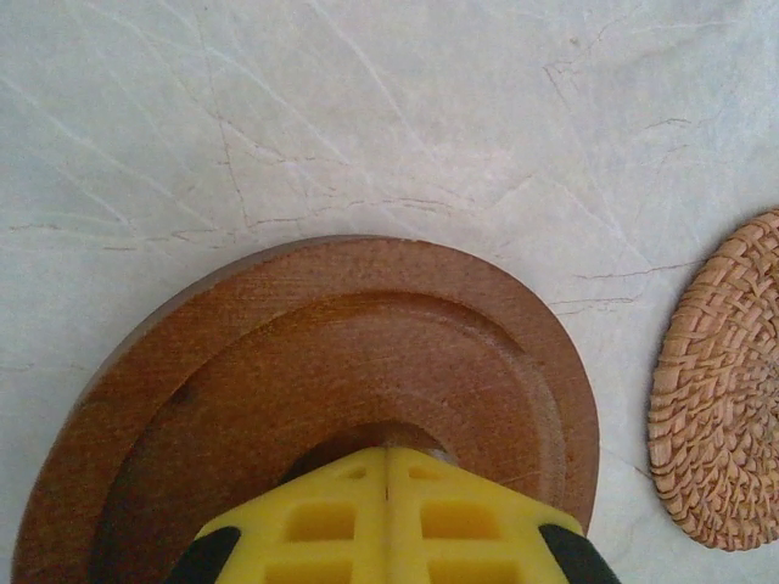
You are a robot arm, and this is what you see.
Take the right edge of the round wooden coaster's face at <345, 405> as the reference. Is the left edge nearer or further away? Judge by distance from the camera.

nearer

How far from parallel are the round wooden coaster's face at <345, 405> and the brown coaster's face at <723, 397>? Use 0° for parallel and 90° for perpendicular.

3 deg

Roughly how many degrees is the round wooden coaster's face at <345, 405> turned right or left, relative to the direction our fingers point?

right by 20 deg

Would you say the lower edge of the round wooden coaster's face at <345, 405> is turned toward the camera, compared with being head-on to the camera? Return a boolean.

false

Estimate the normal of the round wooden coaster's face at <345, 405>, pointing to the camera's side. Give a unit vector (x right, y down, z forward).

(0.35, 0.17, -0.92)

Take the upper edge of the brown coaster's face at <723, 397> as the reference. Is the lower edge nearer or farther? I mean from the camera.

farther

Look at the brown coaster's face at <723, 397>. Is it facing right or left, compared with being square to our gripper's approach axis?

right

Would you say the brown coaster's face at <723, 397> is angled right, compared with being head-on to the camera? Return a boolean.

true

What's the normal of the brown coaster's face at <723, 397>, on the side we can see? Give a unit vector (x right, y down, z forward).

(0.40, 0.15, -0.90)

